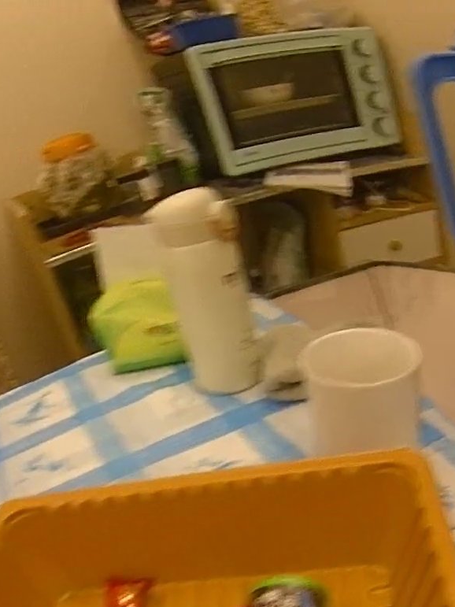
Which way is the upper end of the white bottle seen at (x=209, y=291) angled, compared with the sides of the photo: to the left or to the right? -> Left
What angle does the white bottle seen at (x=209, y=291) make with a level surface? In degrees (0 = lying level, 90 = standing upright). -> 87 degrees
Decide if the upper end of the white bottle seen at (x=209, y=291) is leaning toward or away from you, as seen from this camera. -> Toward
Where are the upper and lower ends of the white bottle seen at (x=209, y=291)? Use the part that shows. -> (x=186, y=189) and (x=229, y=393)
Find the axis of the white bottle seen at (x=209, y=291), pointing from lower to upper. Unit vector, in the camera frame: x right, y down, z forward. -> (-0.16, -0.93, -0.34)
